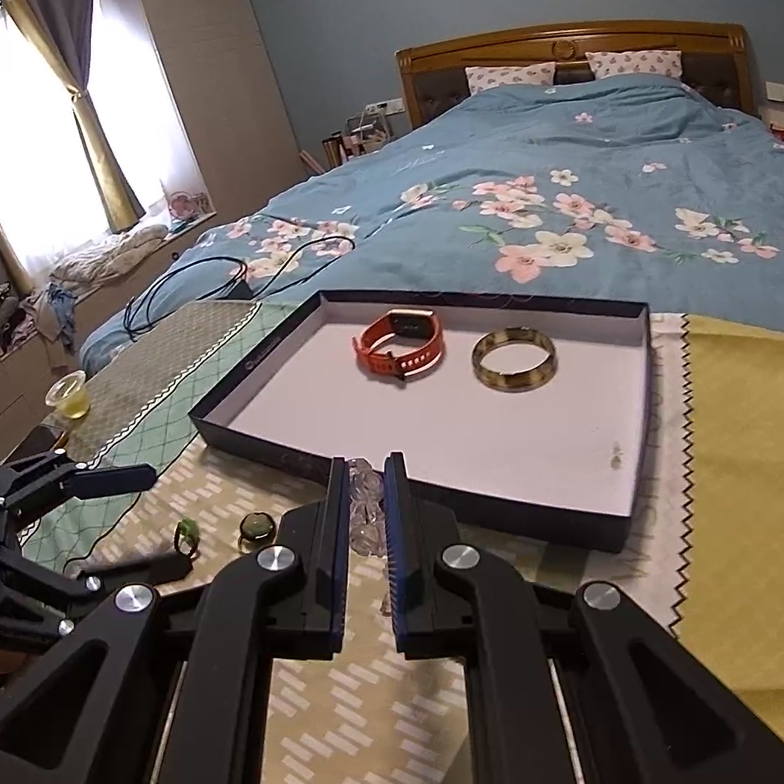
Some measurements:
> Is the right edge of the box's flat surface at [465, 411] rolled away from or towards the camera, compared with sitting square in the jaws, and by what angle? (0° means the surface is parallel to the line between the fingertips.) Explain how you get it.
Normal (right, down, forward): [-0.23, -0.75, -0.62]
Line between the fingertips: [1.00, 0.00, 0.07]
Result: 16° towards the camera.
